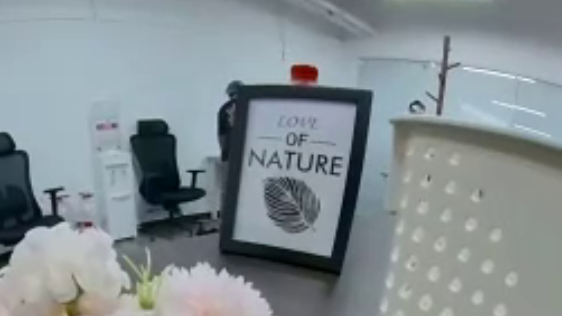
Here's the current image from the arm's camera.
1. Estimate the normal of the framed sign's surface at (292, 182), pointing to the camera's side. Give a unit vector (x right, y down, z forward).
x=-0.25, y=-0.23, z=-0.94
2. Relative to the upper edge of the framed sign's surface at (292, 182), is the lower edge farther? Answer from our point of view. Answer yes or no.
No.
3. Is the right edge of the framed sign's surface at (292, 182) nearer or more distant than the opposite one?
Nearer.
